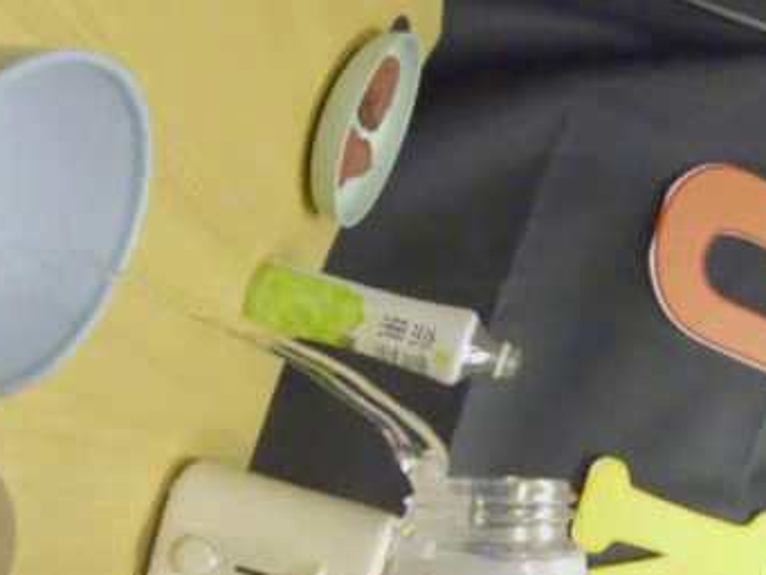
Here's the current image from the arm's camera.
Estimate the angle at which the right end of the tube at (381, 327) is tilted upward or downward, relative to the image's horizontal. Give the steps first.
Ends: right (515, 367); left (246, 290)
Result: 16° down
